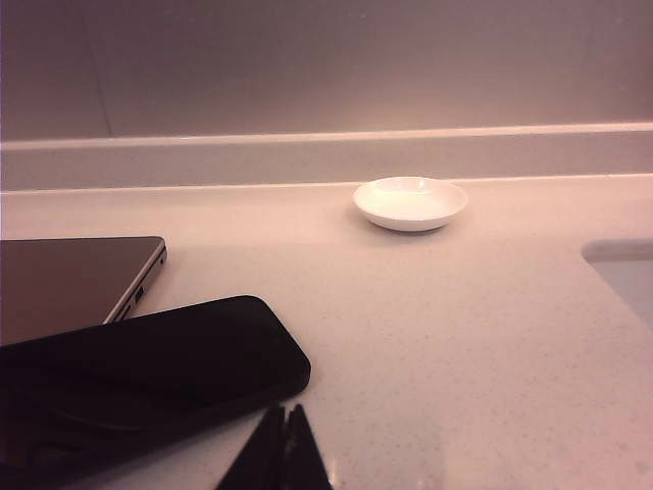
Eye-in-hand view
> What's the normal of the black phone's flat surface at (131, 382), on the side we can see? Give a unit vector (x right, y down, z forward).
(0.09, -0.88, -0.46)
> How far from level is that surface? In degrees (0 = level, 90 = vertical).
7 deg
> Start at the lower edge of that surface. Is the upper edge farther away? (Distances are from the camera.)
yep
